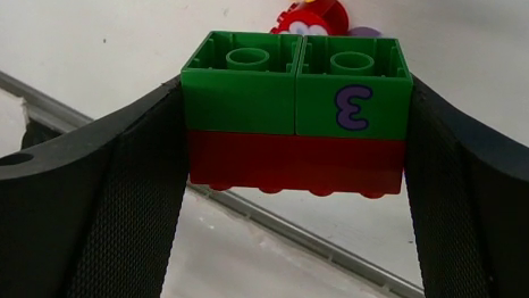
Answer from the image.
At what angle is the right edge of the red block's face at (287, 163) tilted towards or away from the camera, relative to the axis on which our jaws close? towards the camera by 2°
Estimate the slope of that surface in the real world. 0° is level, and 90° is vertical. 22°
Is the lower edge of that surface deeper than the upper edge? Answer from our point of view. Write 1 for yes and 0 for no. 1
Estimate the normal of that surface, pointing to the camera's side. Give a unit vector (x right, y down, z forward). [-0.14, 0.56, -0.82]
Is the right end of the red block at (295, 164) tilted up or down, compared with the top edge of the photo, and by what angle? down by 4°
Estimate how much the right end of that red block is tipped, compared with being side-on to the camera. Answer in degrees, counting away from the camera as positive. -3
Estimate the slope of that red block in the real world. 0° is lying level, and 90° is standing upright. 21°
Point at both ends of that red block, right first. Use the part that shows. (404, 171) and (185, 157)
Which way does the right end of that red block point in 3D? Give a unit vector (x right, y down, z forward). [0.99, 0.08, -0.11]
